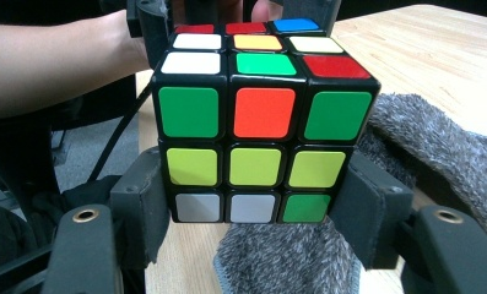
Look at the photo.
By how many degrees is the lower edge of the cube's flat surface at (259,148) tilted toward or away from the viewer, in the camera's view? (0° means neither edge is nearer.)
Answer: away by 37 degrees
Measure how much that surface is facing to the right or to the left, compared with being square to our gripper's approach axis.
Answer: 0 degrees
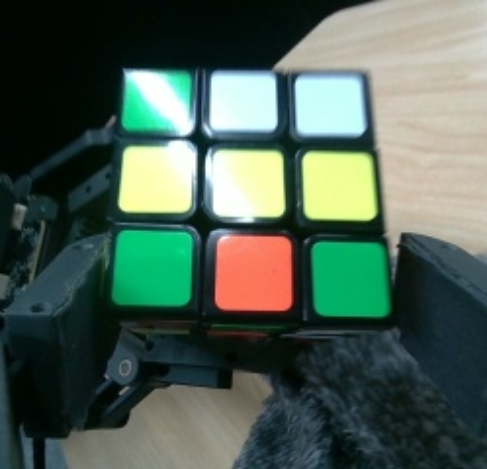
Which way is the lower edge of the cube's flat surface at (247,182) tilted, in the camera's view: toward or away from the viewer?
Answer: toward
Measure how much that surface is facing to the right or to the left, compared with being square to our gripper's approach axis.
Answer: right by 1 degree
